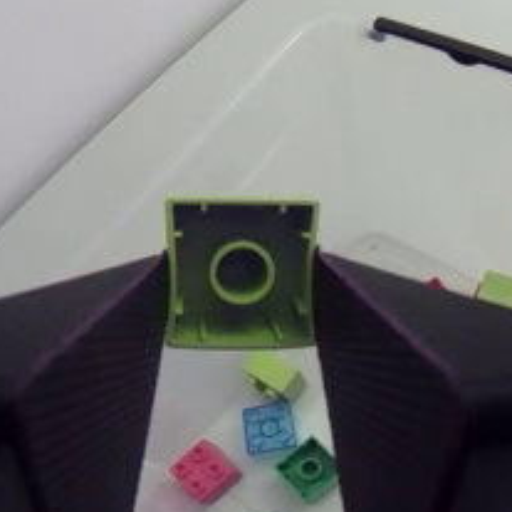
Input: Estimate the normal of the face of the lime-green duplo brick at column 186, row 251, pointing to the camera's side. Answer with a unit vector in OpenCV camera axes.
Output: [0.04, 0.23, -0.97]
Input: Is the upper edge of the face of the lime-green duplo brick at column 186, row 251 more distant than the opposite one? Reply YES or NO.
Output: NO
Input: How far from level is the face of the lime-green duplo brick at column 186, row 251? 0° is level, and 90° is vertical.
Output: 46 degrees
